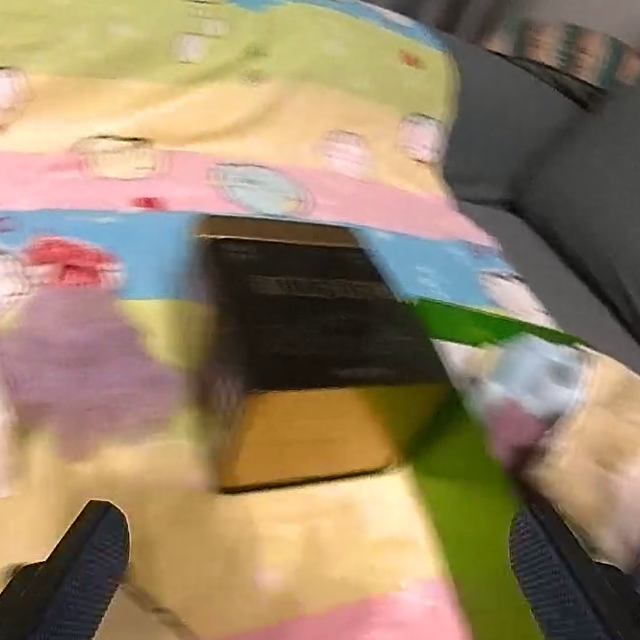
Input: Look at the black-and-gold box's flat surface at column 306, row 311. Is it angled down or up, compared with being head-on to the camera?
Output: up
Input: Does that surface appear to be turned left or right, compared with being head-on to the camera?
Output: right
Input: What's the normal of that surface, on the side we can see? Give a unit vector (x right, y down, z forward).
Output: (0.32, -0.72, -0.61)
